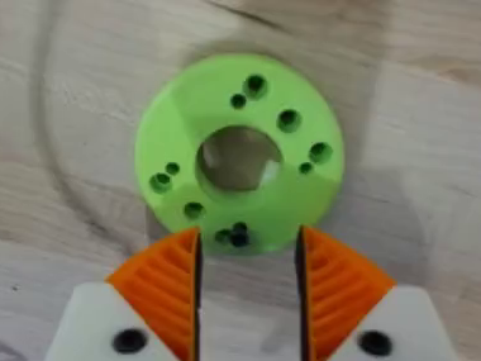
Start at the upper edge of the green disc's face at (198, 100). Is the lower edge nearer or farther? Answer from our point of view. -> farther
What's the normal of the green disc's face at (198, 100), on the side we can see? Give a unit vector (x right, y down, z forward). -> [-0.01, 0.37, -0.93]
